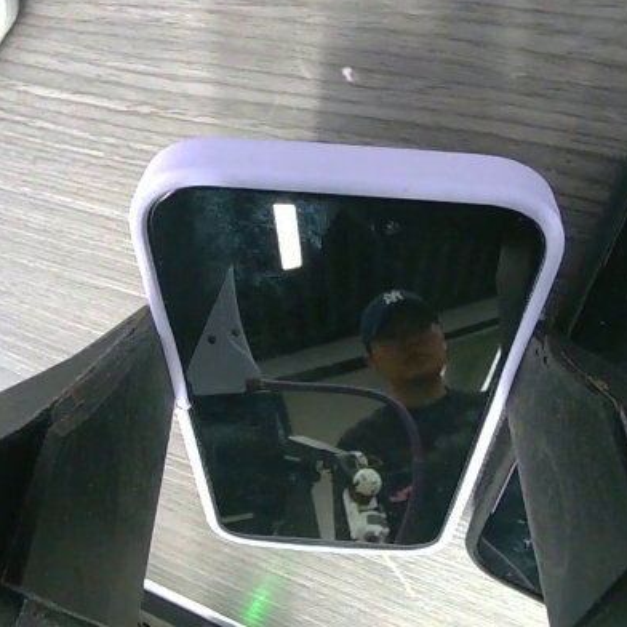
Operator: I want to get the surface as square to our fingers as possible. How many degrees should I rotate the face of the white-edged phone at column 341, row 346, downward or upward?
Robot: Turn it down by 10 degrees
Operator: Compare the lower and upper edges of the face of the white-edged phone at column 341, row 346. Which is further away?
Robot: Lower
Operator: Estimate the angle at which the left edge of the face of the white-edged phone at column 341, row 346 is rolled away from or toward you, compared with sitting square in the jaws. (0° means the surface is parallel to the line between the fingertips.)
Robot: Away by 3 degrees
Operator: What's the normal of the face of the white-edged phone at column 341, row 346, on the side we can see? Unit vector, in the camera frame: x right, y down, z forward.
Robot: x=-0.09, y=0.72, z=-0.69
